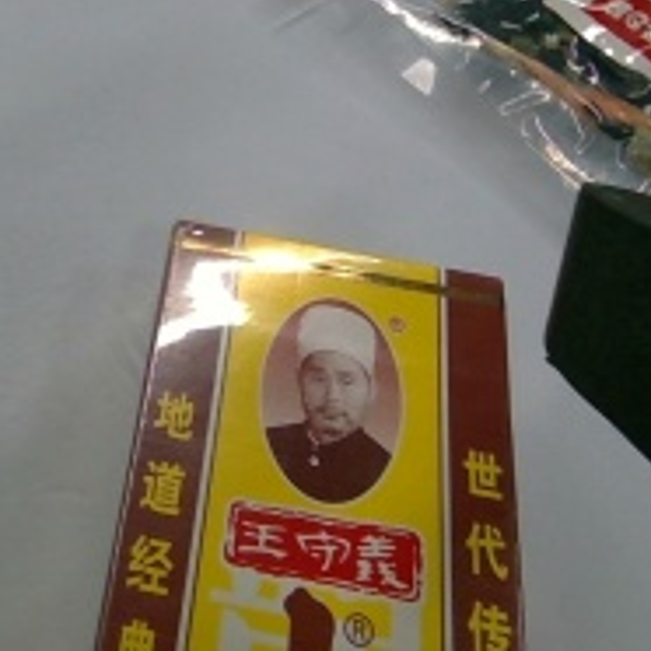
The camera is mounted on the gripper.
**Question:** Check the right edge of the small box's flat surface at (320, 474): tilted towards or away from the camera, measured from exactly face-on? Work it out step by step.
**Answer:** Normal (right, down, forward): [0.27, -0.41, -0.87]
Result: away from the camera

